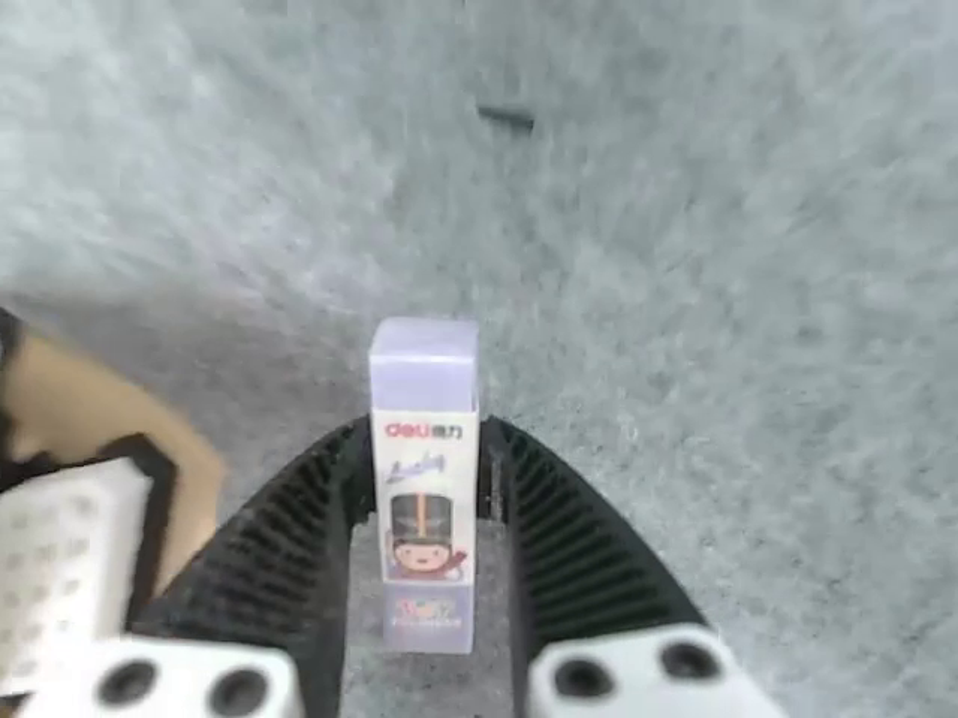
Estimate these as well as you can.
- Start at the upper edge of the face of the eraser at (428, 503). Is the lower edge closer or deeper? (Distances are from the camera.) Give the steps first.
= Normal (right, down, forward): (0.00, 0.40, -0.92)
Result: deeper
